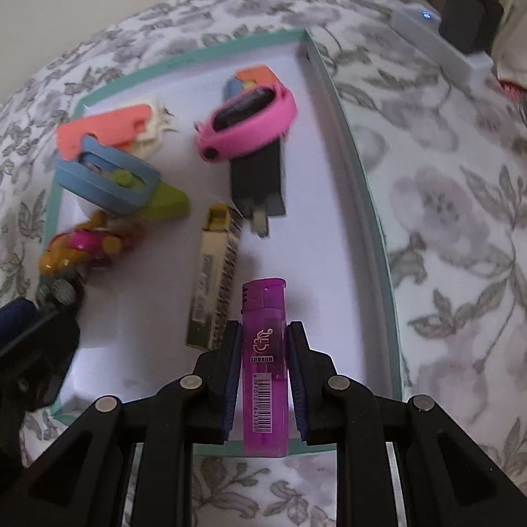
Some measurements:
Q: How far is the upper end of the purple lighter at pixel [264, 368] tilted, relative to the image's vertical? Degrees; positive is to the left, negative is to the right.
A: 0
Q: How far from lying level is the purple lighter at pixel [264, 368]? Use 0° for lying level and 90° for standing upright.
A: 10 deg
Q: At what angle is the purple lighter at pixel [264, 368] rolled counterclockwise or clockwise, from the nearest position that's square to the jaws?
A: 0 deg
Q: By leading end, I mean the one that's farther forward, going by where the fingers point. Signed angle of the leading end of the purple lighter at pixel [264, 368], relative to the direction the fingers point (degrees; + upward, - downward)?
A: 52
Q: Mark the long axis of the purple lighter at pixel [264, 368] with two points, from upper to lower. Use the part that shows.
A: [264, 278] and [263, 457]
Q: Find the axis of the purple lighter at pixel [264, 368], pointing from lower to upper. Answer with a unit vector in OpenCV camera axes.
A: [0.00, -0.93, 0.37]
